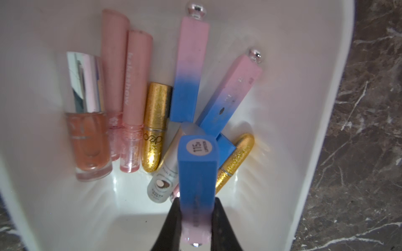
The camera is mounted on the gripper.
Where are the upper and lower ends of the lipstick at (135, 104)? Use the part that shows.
(140, 30) and (129, 172)
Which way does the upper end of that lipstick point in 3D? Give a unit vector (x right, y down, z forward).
[0.20, -0.94, -0.26]
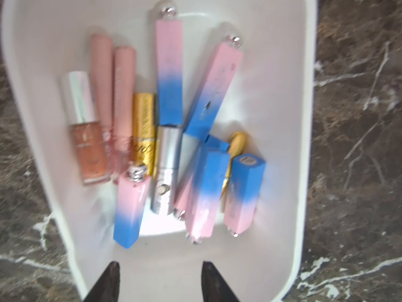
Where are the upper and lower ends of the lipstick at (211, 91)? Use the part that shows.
(233, 34) and (194, 138)
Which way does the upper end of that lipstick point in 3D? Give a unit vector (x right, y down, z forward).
[0.37, -0.92, -0.09]
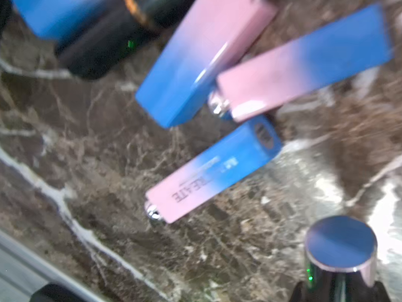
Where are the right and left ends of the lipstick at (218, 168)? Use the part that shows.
(274, 129) and (149, 217)
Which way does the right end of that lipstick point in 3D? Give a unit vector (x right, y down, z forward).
[0.60, -0.48, -0.64]
